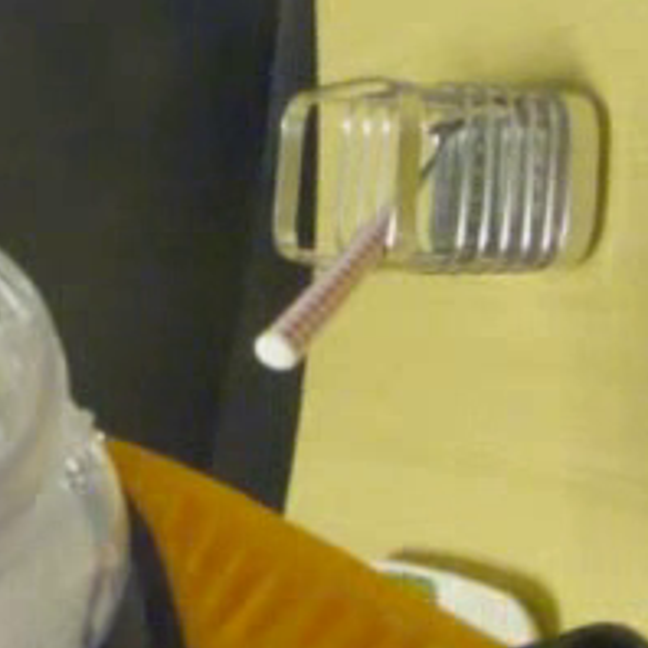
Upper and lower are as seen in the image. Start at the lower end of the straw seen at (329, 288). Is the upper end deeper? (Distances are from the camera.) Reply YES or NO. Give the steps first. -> Ends: upper (393, 211); lower (263, 363)
Axis, lower to upper (right, down, forward): x=0.45, y=-0.61, z=0.65
Result: YES
